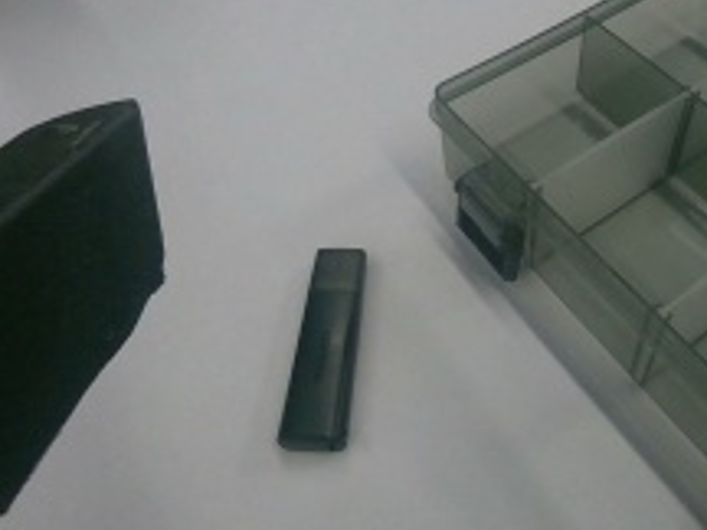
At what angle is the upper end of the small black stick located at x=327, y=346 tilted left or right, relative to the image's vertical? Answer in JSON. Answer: {"direction": "right", "degrees": 10}
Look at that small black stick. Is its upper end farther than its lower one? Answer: Yes
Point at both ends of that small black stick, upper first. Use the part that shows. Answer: x=345, y=247 and x=308, y=452
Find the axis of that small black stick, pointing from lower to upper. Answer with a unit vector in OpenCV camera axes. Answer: [0.14, -0.85, 0.51]
